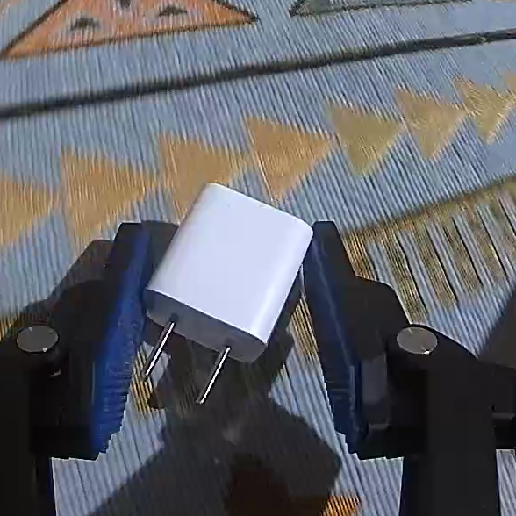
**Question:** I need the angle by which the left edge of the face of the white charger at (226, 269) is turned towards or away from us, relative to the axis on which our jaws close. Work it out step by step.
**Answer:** Normal (right, down, forward): (0.14, -0.30, -0.94)
Line between the fingertips: (1.00, -0.01, 0.08)
Result: 4 degrees towards us

